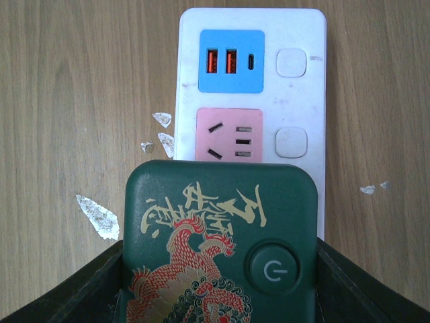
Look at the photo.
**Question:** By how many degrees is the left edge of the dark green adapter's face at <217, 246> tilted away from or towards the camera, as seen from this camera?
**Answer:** 3° away.

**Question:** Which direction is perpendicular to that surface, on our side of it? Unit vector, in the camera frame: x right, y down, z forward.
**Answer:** x=-0.05, y=-0.08, z=-1.00

